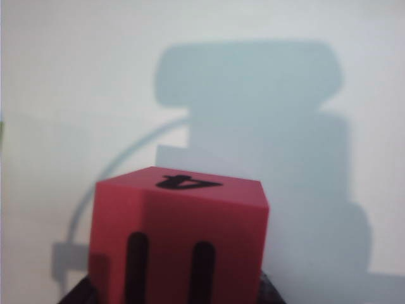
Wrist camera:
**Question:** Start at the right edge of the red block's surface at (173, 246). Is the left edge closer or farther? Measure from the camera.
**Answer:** Farther.

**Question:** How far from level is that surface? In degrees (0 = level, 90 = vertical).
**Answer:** 4°.

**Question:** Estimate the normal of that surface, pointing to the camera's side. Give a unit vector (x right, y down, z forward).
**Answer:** (-0.14, -0.03, -0.99)

